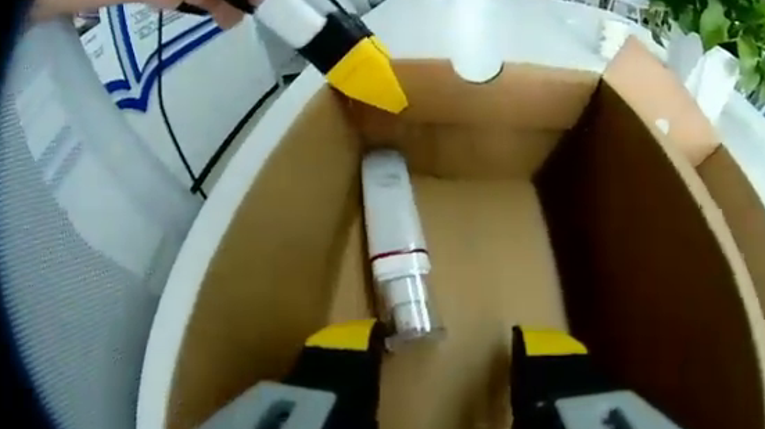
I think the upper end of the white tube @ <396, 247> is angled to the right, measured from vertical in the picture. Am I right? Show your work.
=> Ends: upper <384, 150>; lower <412, 343>
Result: no
